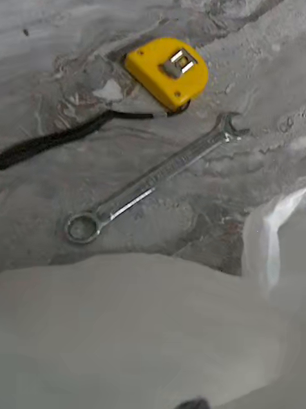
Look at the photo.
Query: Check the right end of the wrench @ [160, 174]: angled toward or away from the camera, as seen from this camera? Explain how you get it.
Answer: Ends: right [240, 119]; left [67, 239]
Axis, left to right (right, down, forward): (0.75, -0.59, 0.30)
Result: Away
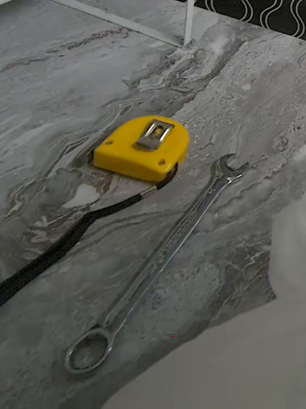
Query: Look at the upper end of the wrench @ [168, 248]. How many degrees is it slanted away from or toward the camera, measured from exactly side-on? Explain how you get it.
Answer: Ends: upper [237, 157]; lower [71, 374]
Axis, lower to upper (right, down, forward): (0.53, -0.69, 0.49)
Result: Away by 28°
